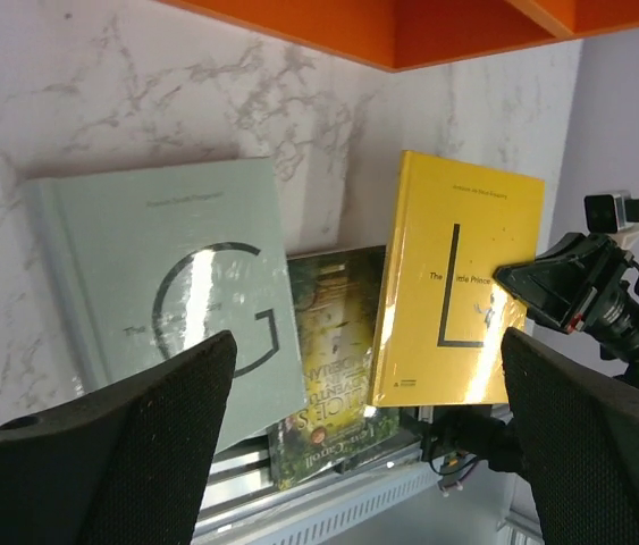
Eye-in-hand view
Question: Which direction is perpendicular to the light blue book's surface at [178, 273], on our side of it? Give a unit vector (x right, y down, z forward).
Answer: (0.58, 0.14, -0.80)

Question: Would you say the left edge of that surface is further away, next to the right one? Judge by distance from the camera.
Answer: No.

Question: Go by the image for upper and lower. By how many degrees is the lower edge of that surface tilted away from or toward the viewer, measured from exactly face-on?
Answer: 9 degrees away.

